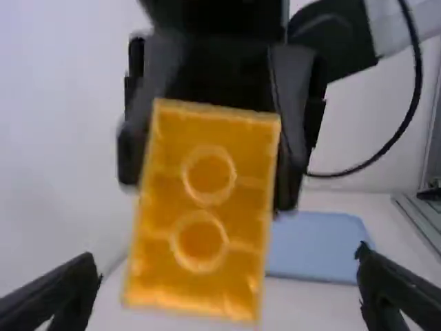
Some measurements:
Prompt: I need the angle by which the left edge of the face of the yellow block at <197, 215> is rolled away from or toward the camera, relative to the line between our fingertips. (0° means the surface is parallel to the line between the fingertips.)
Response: 0 degrees

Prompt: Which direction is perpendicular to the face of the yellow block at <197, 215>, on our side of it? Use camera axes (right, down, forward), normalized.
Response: x=-0.03, y=-0.08, z=-1.00

